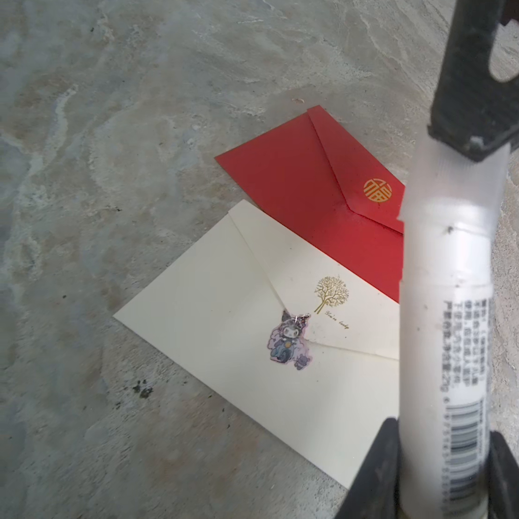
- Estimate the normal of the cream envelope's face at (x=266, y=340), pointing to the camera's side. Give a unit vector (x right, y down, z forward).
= (-0.25, -0.42, -0.87)
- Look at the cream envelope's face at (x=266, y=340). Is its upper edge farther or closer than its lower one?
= farther
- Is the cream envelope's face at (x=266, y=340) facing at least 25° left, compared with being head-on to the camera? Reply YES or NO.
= NO
